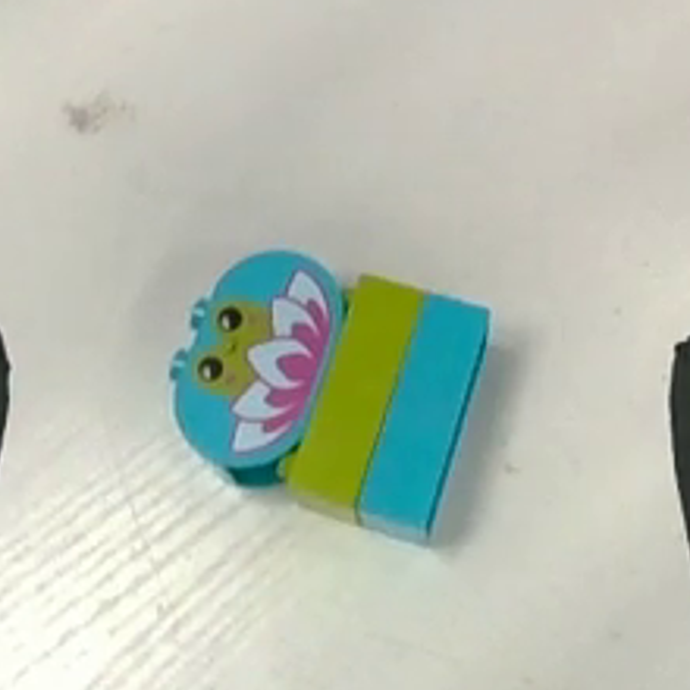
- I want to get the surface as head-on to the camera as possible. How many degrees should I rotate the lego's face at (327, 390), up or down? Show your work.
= Normal (right, down, forward): x=-0.07, y=-0.29, z=-0.95
Result: turn it down by 15 degrees
